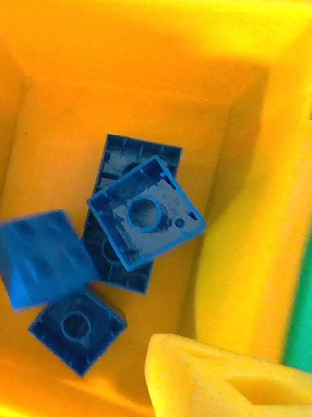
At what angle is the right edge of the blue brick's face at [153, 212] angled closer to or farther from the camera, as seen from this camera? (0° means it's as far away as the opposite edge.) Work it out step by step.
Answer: Normal (right, down, forward): (-0.07, -0.15, -0.99)
Result: 4 deg closer
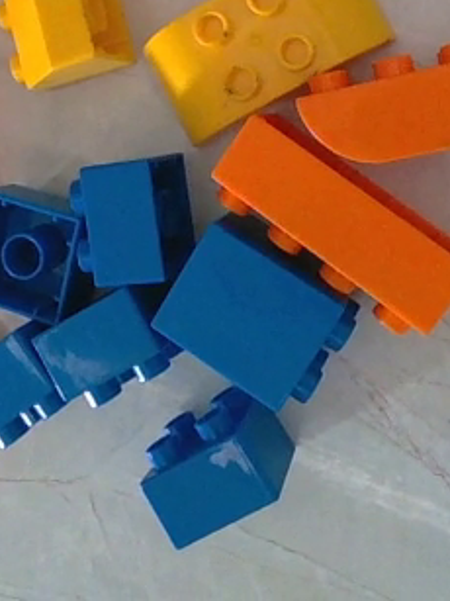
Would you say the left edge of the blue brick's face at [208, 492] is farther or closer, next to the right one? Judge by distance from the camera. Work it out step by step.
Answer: Normal (right, down, forward): (-0.22, 0.25, -0.94)
Result: farther
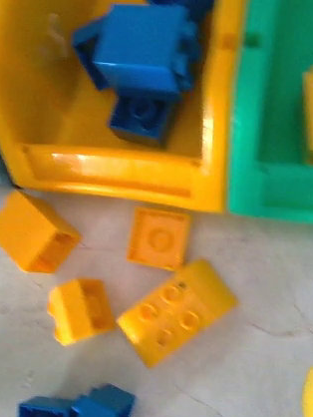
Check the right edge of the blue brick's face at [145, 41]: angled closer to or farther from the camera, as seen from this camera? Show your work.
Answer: Normal (right, down, forward): (-0.25, -0.20, -0.95)
Result: closer
